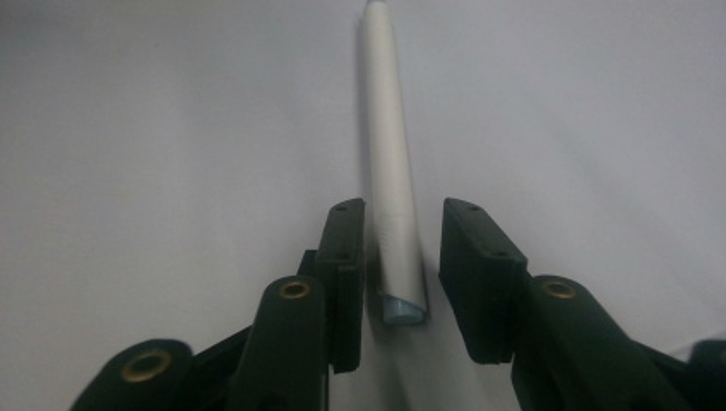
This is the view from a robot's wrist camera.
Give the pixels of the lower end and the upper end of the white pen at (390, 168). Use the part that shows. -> (404, 323) and (375, 1)
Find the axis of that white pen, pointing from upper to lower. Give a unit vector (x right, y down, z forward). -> [0.03, 0.85, -0.53]
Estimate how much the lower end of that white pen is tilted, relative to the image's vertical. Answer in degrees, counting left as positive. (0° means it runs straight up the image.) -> -5
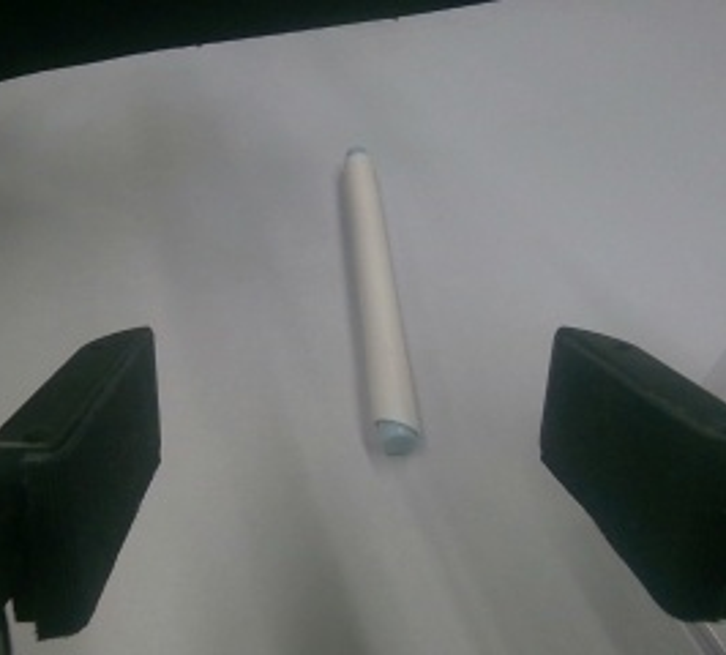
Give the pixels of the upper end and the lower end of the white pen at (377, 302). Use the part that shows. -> (354, 148) and (399, 454)
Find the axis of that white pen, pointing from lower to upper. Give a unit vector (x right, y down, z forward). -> [-0.09, -0.74, 0.67]
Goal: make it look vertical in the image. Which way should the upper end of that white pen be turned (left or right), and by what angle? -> turn it 8° right
